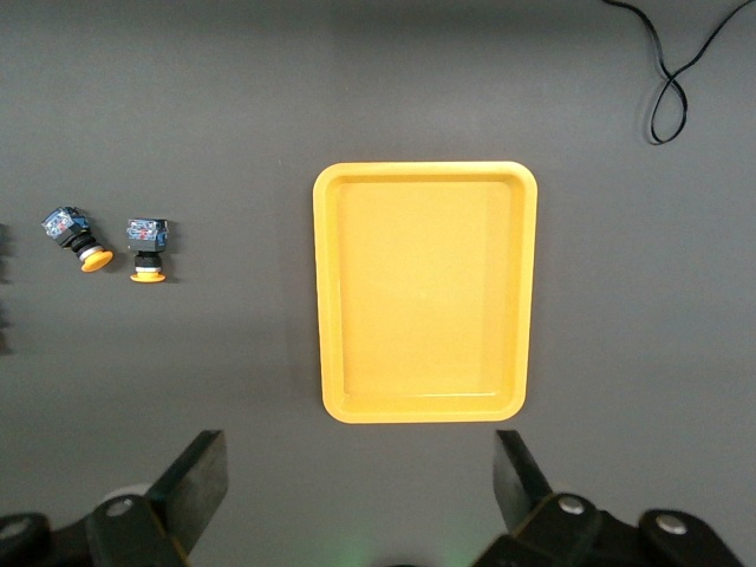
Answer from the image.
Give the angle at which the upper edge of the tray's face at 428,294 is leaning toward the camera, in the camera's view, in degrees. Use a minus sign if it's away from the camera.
14

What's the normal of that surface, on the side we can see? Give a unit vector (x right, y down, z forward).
x=-0.01, y=0.22, z=-0.98

